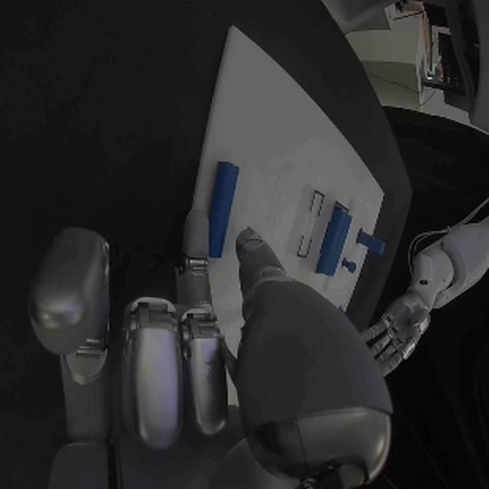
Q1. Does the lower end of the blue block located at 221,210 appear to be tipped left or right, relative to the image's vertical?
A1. left

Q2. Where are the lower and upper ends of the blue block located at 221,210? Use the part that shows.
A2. 213,257 and 228,162

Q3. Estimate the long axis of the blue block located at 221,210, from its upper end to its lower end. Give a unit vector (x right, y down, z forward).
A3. x=-0.23, y=0.95, z=0.23

